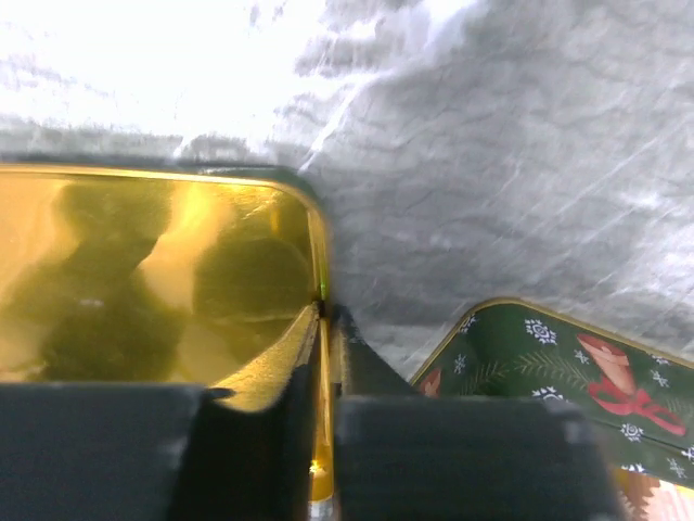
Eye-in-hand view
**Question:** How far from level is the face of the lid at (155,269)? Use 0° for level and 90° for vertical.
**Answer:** 5°

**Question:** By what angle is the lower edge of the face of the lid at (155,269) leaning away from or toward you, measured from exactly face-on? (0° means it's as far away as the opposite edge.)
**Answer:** away by 36°

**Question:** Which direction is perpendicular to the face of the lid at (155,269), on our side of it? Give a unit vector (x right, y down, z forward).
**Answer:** (0.02, 0.53, -0.85)

